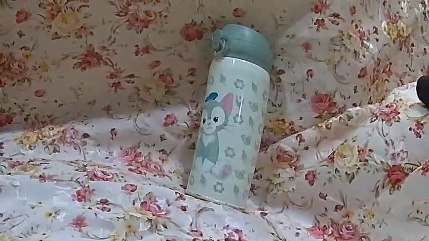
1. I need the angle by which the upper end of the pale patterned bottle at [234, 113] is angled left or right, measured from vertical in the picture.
9 deg right
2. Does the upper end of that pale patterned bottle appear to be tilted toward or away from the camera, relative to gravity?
away
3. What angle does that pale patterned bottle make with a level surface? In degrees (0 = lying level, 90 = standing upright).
69 deg
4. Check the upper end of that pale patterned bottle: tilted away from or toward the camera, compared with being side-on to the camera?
away
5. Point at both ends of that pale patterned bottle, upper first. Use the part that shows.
[244, 26] and [216, 202]
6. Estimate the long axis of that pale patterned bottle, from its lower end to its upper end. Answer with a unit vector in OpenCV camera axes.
(0.21, -0.97, 0.14)
